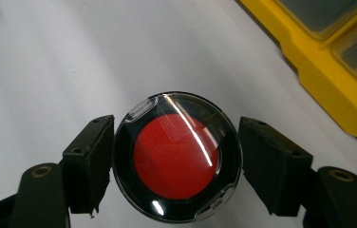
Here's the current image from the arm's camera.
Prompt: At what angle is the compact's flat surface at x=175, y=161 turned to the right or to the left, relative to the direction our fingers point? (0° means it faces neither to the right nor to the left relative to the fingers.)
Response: To the left by 1°.

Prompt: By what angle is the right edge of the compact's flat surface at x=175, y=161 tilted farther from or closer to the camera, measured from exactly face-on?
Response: Farther from the camera by 5°.

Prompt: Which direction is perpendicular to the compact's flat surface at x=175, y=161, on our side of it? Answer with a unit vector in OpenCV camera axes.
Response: (0.10, -0.19, -0.98)

